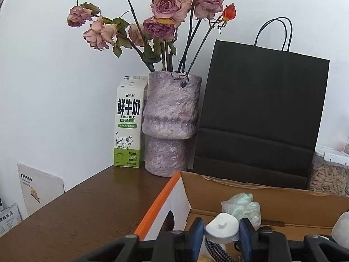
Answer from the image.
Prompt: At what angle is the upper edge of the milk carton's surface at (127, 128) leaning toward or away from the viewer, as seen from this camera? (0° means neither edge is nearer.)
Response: Toward by 7°.

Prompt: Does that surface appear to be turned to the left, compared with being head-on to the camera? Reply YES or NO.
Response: YES

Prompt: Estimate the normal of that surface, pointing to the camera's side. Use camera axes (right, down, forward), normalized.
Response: [-0.07, 0.14, -0.99]

